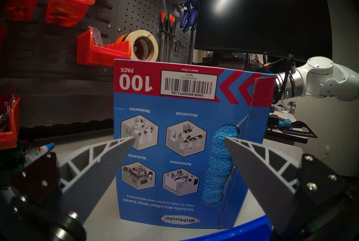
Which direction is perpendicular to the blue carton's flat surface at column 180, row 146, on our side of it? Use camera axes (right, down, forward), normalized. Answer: (-0.04, 0.30, -0.95)
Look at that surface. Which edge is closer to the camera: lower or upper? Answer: Upper.
